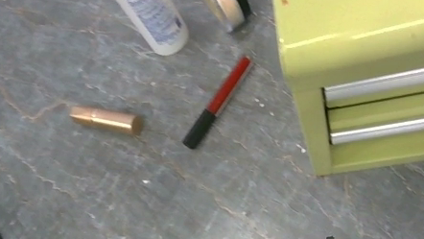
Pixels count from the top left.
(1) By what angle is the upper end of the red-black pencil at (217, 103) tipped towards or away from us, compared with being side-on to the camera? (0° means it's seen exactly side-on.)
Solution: Away from us by 14°
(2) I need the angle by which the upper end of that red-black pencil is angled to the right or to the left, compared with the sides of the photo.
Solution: To the right by 34°
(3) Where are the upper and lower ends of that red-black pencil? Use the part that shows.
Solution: (248, 58) and (188, 147)
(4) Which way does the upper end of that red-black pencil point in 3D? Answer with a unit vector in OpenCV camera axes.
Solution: x=0.55, y=-0.81, z=0.20
